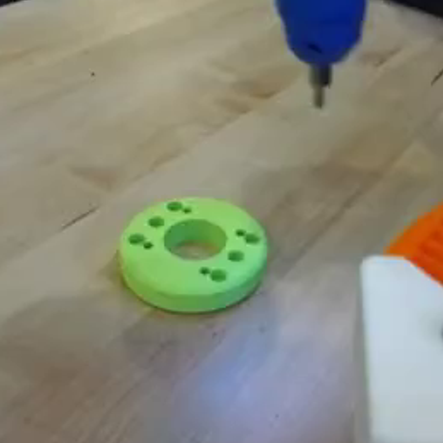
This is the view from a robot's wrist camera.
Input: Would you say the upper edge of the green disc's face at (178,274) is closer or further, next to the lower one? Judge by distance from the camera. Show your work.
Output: Normal (right, down, forward): x=0.04, y=-0.75, z=-0.66
Result: further
